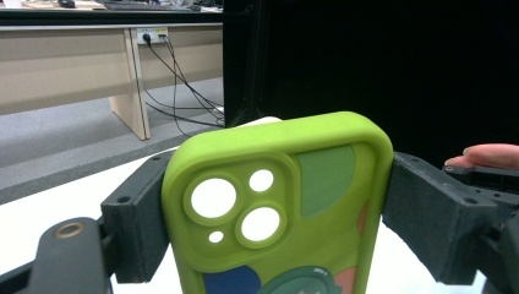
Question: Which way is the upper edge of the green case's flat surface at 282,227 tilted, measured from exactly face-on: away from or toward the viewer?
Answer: Toward the viewer.

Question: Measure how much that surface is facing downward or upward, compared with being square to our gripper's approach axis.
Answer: 1 degree downward.

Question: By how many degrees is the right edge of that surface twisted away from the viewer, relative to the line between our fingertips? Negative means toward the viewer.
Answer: 12

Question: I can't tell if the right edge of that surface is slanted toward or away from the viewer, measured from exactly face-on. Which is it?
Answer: Away from the viewer.

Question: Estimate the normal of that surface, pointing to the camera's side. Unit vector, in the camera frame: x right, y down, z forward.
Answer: (0.20, 0.32, -0.92)

